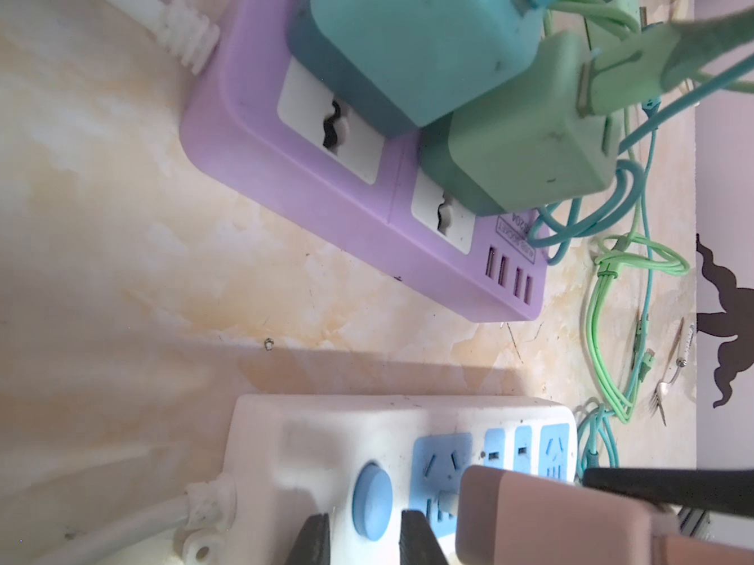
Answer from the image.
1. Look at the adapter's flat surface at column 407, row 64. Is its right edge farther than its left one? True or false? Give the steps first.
Normal (right, down, forward): x=-0.24, y=0.93, z=-0.26
Result: False.
